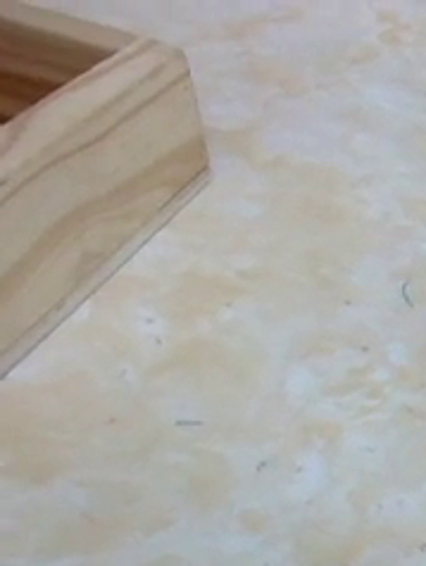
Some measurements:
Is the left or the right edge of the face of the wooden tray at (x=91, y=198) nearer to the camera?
Left.
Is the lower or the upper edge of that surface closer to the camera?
Upper.
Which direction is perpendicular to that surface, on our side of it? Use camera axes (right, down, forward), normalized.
[0.89, 0.16, -0.43]
